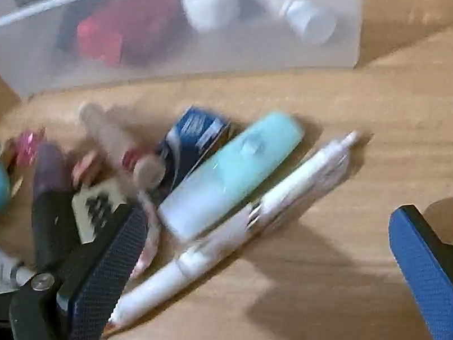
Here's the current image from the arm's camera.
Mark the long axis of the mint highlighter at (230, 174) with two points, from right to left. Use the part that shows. (294, 117) and (167, 231)
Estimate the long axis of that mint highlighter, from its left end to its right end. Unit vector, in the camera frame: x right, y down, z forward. (0.74, -0.66, 0.12)
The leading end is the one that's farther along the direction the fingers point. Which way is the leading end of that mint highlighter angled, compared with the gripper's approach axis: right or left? right
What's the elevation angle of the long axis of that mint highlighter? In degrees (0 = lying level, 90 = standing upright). 2 deg
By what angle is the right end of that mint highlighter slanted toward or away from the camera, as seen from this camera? 7 deg away
